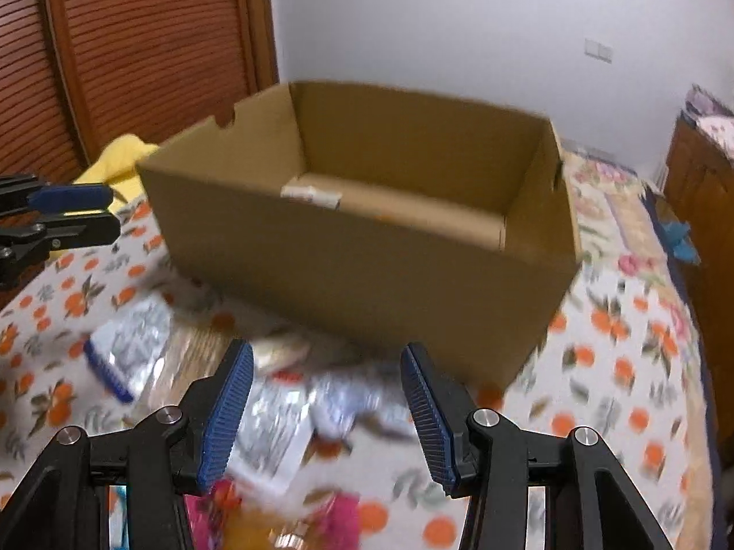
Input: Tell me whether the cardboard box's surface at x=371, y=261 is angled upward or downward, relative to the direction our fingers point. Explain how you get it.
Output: Normal (right, down, forward): (-0.38, 0.67, -0.63)
Fingers: (-0.11, -0.31, 0.95)
Result: down
